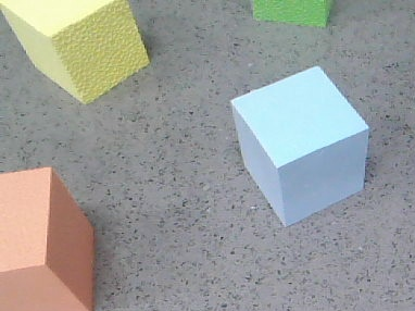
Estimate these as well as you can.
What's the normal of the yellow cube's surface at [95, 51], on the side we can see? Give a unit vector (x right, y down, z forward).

(0.66, 0.49, -0.57)

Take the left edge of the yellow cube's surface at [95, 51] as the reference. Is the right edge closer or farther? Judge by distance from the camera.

Farther.

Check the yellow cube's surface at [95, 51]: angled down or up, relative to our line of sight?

Down.

